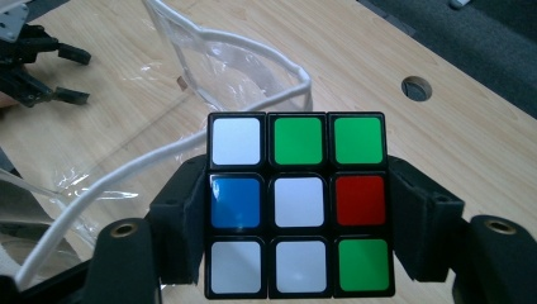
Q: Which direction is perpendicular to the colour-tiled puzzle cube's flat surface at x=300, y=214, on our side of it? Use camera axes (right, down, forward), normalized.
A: x=0.00, y=-0.16, z=-0.99
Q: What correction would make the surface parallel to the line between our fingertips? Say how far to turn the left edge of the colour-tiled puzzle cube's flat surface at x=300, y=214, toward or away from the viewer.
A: Turn it 1° toward the viewer
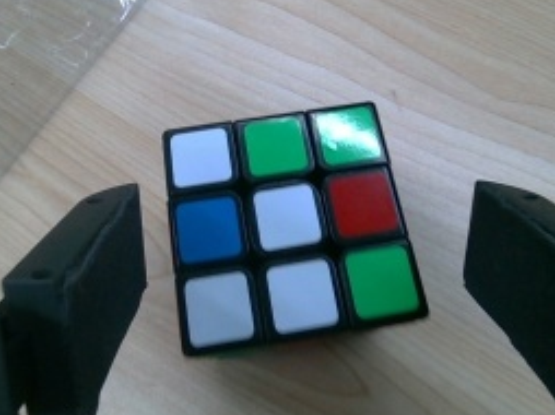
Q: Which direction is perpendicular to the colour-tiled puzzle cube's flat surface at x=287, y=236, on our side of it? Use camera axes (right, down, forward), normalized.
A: x=0.02, y=-0.26, z=-0.97
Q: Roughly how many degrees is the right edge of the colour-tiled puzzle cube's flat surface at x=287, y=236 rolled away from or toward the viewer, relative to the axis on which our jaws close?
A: 1° toward the viewer
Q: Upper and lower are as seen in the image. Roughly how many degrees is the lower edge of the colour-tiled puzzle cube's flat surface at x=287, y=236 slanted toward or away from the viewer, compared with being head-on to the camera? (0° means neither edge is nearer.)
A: 12° toward the viewer
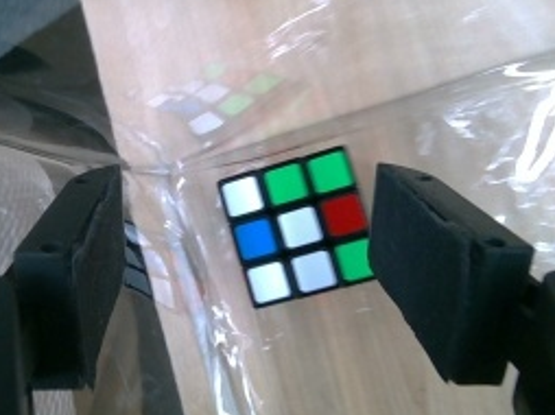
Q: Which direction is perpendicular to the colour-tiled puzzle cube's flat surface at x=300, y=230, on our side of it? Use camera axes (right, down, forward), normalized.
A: x=-0.06, y=0.02, z=-1.00
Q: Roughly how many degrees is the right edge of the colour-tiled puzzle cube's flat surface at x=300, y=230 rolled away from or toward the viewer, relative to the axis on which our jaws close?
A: 12° toward the viewer
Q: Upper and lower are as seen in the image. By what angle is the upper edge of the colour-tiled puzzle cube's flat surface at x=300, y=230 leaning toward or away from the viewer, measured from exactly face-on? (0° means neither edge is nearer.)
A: 4° toward the viewer
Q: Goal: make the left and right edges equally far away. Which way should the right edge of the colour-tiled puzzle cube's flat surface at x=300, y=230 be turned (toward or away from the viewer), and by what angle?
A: Turn it 1° away from the viewer
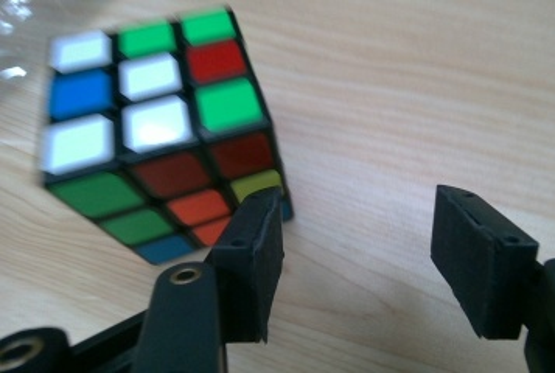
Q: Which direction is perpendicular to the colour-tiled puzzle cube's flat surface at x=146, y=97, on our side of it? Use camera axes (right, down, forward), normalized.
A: x=-0.12, y=-0.50, z=-0.86
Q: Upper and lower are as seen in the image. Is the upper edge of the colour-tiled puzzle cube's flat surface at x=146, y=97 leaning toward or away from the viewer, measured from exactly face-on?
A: Away from the viewer
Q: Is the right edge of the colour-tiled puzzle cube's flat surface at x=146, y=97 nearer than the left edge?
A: Yes
